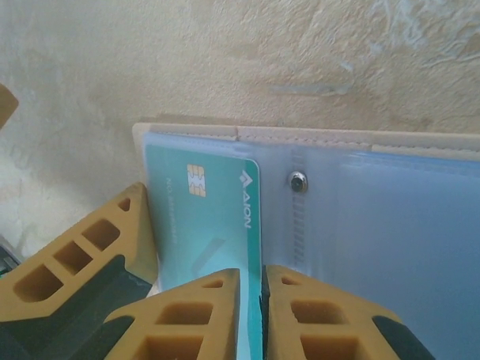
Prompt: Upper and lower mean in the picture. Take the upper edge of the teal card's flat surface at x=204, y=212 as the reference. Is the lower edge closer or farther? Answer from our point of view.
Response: Farther

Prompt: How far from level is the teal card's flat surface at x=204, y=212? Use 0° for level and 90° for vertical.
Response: 4°

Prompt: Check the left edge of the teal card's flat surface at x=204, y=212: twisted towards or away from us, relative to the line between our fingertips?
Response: Away

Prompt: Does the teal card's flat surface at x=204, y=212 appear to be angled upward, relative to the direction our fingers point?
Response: Yes

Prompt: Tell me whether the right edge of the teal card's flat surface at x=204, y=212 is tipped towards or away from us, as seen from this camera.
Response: Towards

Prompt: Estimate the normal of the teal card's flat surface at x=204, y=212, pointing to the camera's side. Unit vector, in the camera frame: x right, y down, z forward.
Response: (-0.58, 0.27, -0.77)

